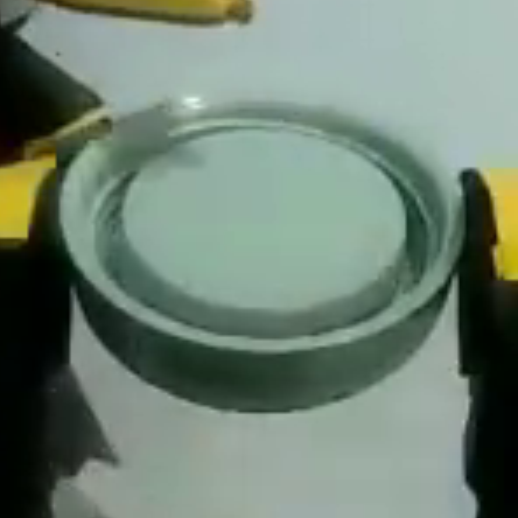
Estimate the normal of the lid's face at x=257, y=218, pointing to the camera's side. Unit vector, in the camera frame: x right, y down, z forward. [-0.01, -0.68, -0.73]
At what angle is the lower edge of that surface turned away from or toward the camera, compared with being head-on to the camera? 46 degrees toward the camera.
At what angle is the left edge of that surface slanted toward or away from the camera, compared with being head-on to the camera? 1 degree away from the camera.
